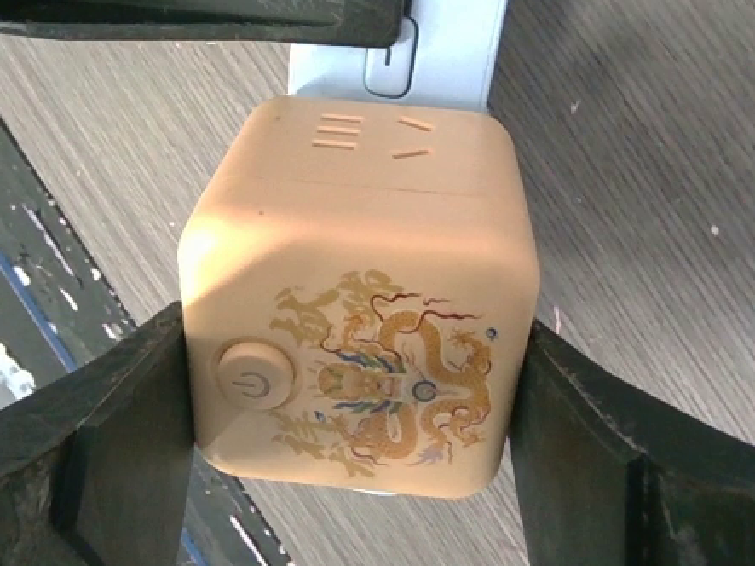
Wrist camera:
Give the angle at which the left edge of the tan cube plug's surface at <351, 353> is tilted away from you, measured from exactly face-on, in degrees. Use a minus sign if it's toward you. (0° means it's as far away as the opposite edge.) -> 8
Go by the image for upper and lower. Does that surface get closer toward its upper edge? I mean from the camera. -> Yes.
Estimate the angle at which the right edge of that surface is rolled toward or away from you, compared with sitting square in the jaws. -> 5° toward me.
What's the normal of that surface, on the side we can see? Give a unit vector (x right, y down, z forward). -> x=-0.08, y=0.52, z=-0.85
